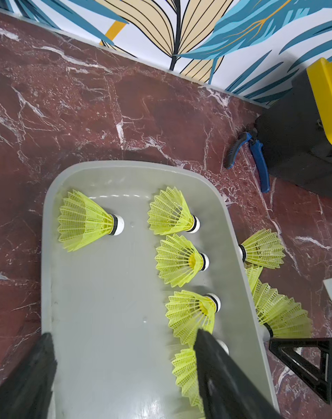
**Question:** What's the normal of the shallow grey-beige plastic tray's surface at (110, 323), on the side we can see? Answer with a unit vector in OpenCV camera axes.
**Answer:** [0.56, -0.30, -0.77]

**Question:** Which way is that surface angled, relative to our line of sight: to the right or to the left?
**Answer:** Right.

